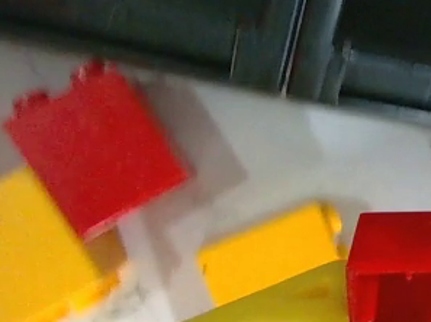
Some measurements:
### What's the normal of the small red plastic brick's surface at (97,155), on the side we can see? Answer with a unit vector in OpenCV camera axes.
[-0.10, 0.02, -1.00]

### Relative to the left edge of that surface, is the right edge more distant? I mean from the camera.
No.

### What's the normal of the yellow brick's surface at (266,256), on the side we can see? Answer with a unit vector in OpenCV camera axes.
[-0.07, 0.01, -1.00]

